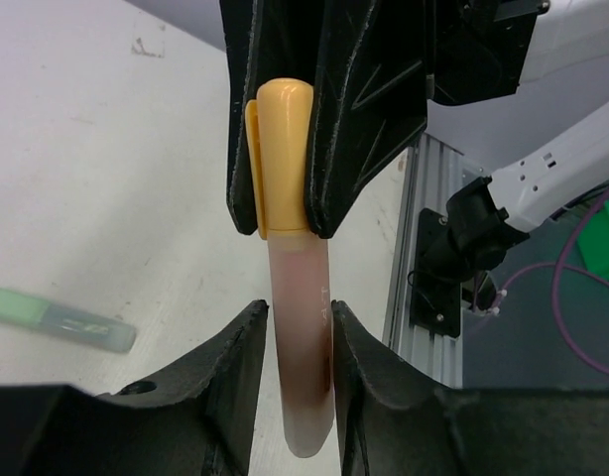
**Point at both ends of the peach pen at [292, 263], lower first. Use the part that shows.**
[317, 455] and [268, 79]

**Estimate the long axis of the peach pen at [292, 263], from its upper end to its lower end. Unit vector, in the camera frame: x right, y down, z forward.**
[0.11, 0.95, 0.29]

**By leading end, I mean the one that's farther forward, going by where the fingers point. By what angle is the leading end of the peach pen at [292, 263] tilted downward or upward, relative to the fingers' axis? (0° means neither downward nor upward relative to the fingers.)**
up by 59 degrees

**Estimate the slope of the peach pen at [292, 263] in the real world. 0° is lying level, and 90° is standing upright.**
43 degrees

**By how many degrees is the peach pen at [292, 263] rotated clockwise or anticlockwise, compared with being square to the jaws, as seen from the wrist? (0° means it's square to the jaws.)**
anticlockwise by 7 degrees

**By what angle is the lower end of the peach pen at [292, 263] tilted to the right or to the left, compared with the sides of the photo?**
right by 7 degrees

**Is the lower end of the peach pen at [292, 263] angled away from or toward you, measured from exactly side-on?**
away

